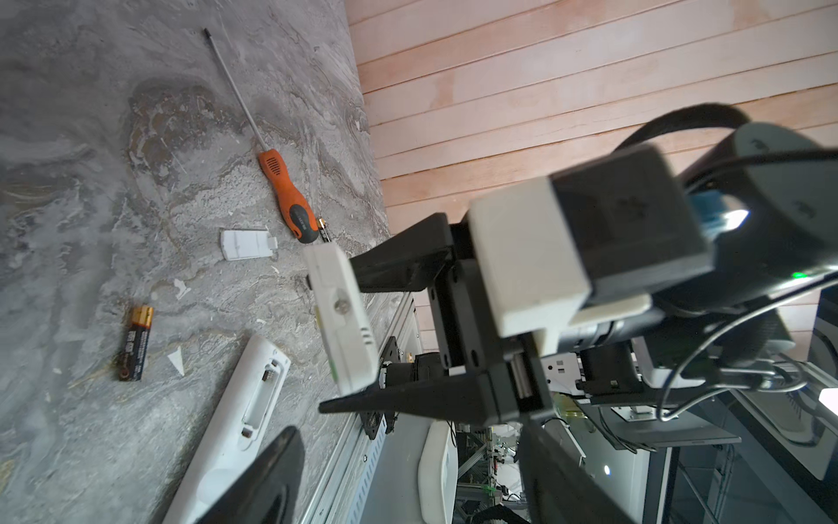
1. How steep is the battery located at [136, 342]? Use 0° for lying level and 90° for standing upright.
1°
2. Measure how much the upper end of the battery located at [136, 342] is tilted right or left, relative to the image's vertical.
12° right
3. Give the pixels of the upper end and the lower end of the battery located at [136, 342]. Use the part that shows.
[144, 305] and [128, 381]
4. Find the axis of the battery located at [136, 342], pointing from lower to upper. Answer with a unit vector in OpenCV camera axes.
[-0.05, -0.94, 0.33]
